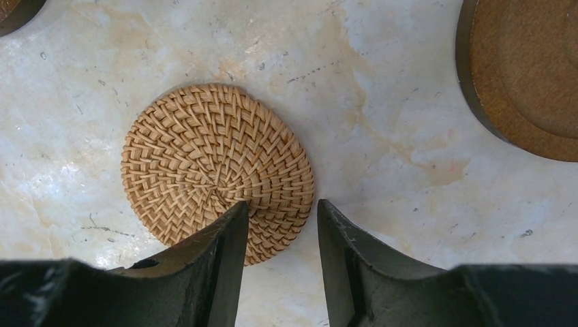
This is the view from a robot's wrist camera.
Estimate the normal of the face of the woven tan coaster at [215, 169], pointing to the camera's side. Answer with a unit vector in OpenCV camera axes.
x=-0.04, y=0.33, z=-0.94
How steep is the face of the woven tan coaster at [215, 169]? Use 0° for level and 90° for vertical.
3 degrees
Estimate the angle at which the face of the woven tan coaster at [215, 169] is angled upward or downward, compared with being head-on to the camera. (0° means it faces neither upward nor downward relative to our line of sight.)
downward by 21 degrees
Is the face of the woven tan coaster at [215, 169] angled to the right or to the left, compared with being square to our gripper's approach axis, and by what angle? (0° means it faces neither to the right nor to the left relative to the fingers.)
to the left by 3 degrees
